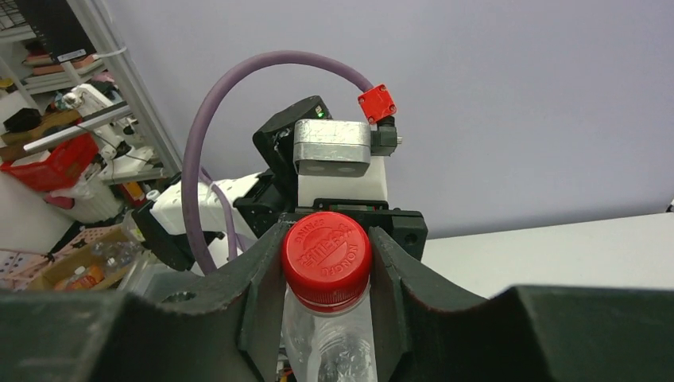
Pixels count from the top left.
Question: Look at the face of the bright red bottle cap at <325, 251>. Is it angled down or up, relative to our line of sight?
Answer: Up

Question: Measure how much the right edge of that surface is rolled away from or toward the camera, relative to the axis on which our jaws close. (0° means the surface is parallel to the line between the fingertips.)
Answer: 1 degree toward the camera

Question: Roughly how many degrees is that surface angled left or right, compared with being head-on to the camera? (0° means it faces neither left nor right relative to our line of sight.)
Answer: 3 degrees left

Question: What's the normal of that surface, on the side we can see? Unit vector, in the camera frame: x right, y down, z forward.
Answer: (-0.01, -0.65, -0.76)

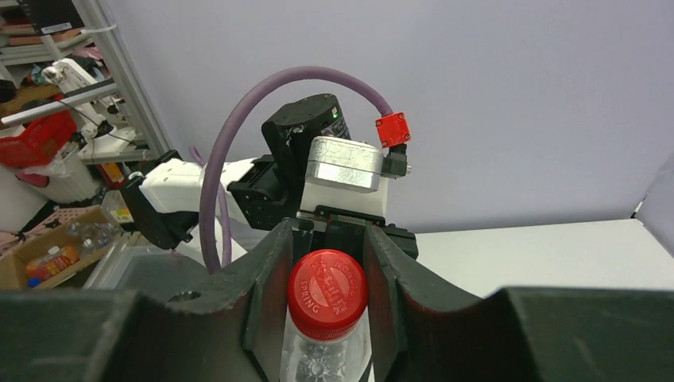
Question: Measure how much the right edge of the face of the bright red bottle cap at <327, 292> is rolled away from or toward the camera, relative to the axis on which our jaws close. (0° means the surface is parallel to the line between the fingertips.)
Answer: 4 degrees away from the camera

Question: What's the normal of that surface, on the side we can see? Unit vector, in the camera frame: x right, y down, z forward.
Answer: (0.08, -0.56, -0.82)

